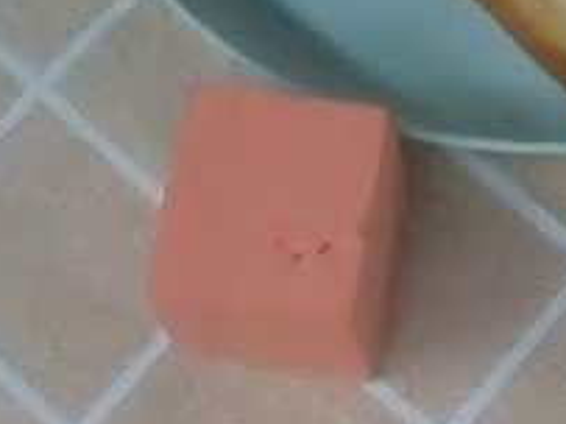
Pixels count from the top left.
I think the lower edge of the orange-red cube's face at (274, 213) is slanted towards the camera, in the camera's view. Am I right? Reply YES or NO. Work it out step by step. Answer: Normal (right, down, forward): [-0.16, -0.32, -0.93]
Result: YES
